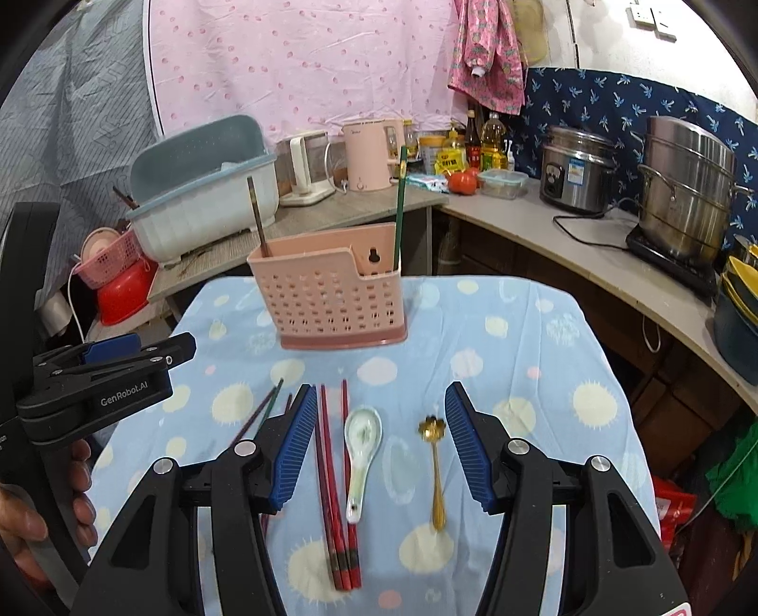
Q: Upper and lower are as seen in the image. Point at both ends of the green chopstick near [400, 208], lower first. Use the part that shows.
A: [395, 270] and [404, 145]
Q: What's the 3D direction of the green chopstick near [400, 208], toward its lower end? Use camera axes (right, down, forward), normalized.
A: (-0.05, 0.90, 0.43)
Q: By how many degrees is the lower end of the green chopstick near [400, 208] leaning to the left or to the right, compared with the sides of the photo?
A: 4° to the left
